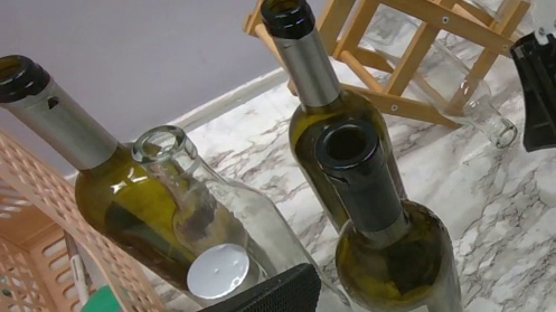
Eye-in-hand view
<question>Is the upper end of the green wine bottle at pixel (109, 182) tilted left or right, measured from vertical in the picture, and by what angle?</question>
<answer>left by 36 degrees</answer>
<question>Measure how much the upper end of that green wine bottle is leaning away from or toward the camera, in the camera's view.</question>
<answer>toward the camera by 31 degrees</answer>
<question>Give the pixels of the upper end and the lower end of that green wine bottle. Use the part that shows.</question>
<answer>(15, 54) and (185, 289)</answer>
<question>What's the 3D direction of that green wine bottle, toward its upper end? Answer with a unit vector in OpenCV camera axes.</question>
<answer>(-0.27, -0.79, -0.55)</answer>
